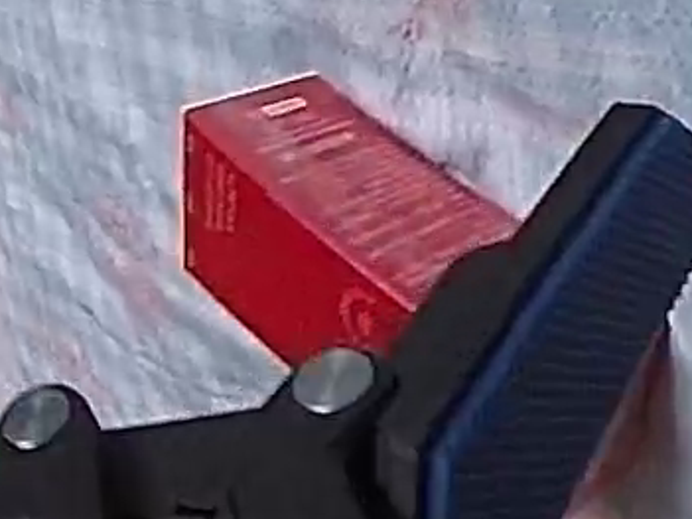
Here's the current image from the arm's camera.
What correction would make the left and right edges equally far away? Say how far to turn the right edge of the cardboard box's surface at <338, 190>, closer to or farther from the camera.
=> turn it 5 degrees closer to the camera
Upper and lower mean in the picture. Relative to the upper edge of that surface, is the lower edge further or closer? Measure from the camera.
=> closer
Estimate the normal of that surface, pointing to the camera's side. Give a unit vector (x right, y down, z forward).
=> [0.03, -0.78, -0.62]
